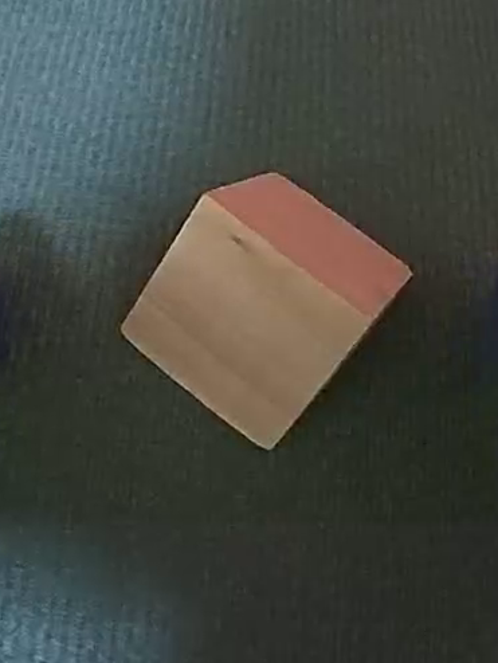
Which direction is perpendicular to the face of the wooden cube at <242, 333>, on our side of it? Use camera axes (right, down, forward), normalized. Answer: x=-0.48, y=0.38, z=-0.79
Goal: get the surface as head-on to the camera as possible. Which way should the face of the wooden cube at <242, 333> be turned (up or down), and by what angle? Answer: turn it up by 26°
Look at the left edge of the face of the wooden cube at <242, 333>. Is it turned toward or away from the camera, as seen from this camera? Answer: away
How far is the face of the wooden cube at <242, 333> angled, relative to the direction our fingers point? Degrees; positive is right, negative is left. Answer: -29
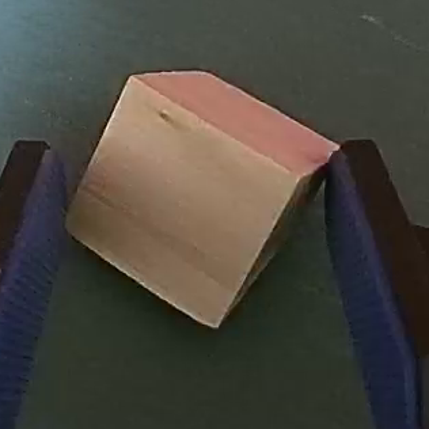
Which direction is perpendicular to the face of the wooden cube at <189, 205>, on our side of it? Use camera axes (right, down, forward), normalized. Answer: x=-0.35, y=0.35, z=-0.87
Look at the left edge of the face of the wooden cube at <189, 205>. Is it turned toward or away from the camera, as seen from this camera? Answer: away
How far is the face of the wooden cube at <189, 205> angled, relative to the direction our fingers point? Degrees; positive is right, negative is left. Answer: -22
